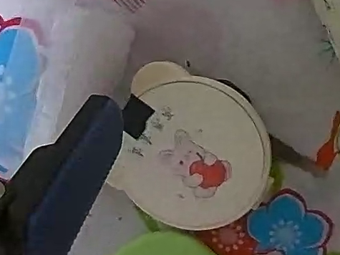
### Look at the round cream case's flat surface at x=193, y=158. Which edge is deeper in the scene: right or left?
The left edge.

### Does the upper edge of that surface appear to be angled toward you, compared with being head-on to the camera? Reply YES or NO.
YES

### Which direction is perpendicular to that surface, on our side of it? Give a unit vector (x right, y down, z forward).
x=-0.24, y=0.18, z=-0.95

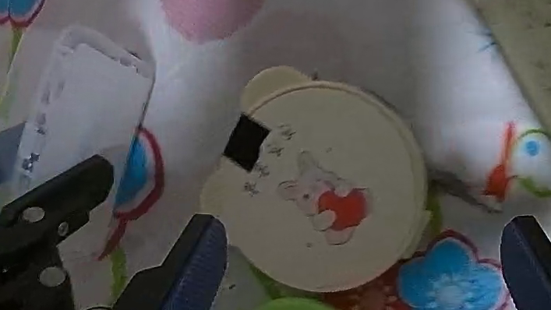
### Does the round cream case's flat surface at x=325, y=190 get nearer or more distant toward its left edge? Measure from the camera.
More distant.

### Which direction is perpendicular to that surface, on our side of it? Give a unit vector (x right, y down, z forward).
x=-0.35, y=0.00, z=-0.94

